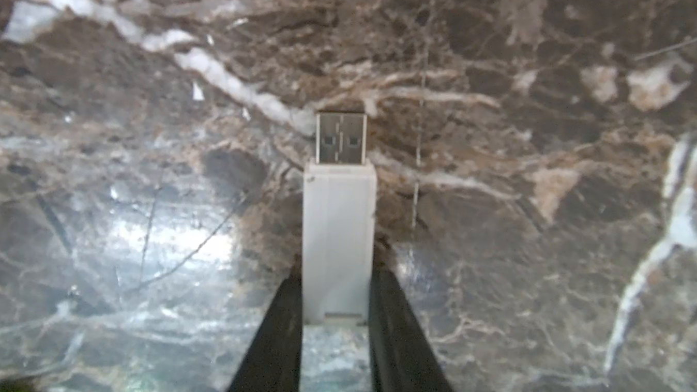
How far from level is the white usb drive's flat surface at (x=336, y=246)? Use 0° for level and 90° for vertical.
3°
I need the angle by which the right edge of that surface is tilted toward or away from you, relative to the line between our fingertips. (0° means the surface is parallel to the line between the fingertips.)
0°
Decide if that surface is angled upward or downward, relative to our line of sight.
down
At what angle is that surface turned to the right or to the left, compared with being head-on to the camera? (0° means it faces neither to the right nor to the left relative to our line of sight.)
0°
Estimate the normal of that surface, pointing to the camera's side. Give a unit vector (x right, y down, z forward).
(0.03, 0.41, -0.91)
